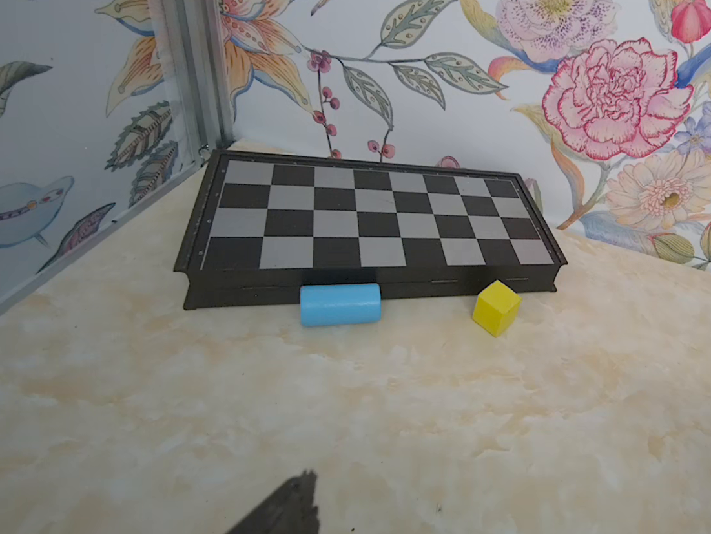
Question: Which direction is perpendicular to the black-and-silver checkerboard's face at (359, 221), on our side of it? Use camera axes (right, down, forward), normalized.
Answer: x=0.03, y=-0.74, z=-0.67

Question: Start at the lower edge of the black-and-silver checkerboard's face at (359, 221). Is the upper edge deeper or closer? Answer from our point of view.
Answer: deeper

